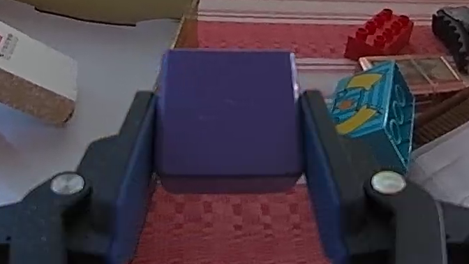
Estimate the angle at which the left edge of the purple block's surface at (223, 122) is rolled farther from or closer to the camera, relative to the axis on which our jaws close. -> 0°
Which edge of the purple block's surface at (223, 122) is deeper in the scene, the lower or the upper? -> the upper edge
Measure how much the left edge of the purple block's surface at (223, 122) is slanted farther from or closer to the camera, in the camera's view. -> 0°
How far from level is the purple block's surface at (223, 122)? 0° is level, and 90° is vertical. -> 25°
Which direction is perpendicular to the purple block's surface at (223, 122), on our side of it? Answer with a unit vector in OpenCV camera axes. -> (0.02, -0.36, -0.93)
